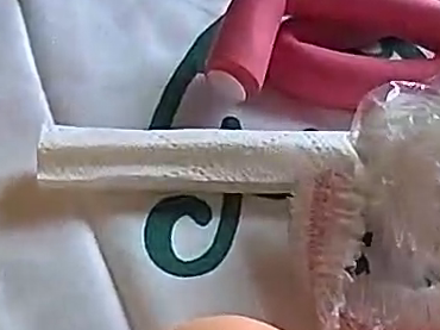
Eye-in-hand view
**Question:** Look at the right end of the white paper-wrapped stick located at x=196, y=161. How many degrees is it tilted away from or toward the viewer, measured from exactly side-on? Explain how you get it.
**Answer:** Ends: right x=356, y=162; left x=37, y=162
Axis, left to right (right, down, forward): [0.99, 0.00, 0.10]
Result: 4 degrees away from the viewer

